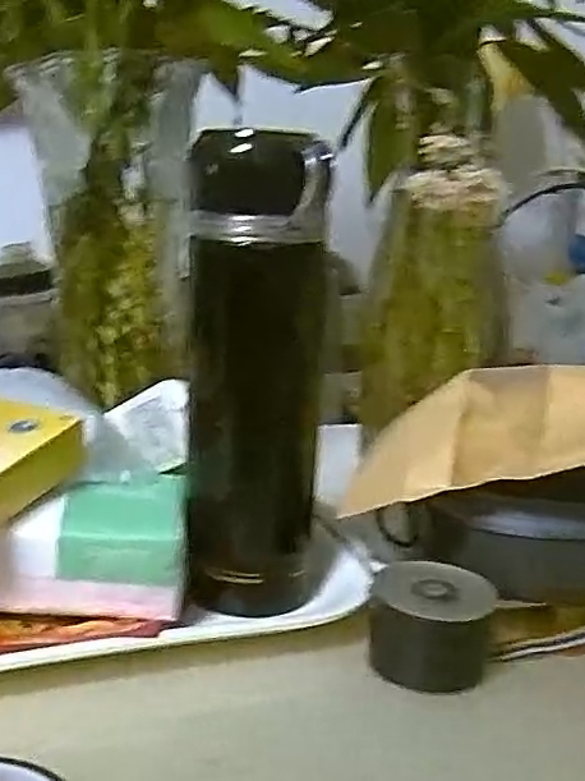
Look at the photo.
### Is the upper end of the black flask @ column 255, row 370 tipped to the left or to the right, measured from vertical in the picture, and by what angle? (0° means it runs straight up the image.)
0°

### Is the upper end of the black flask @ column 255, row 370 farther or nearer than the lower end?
nearer

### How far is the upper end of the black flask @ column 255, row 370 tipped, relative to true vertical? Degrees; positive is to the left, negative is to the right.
0

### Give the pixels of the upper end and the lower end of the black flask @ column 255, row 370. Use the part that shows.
column 251, row 127 and column 253, row 618

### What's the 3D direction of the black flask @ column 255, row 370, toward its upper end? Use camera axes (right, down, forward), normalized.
[0.03, -0.97, -0.23]

